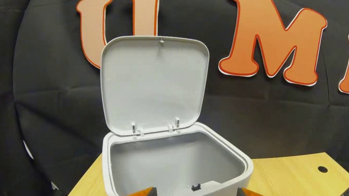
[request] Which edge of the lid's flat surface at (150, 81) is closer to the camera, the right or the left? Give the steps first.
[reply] Normal (right, down, forward): [0.38, 0.34, -0.86]
Result: The left edge.
